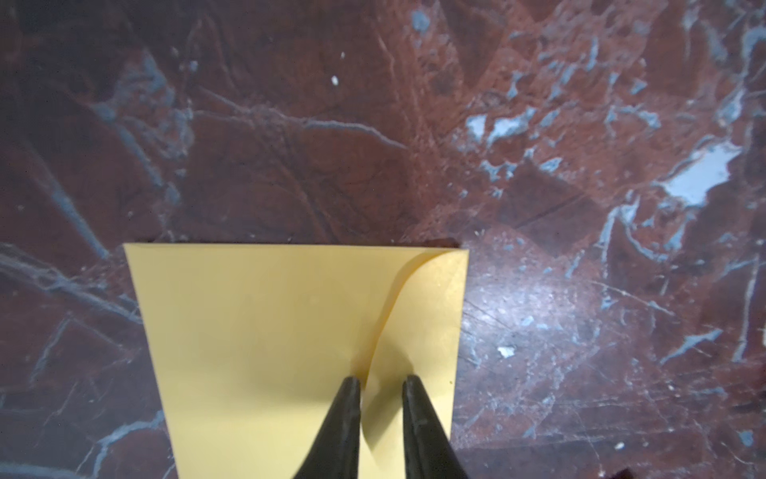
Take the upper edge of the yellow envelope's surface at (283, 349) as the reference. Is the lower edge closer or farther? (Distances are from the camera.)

farther

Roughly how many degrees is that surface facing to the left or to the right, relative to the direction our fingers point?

1° to the left

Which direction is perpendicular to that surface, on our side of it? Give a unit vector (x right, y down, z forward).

[-0.01, 0.25, -0.97]

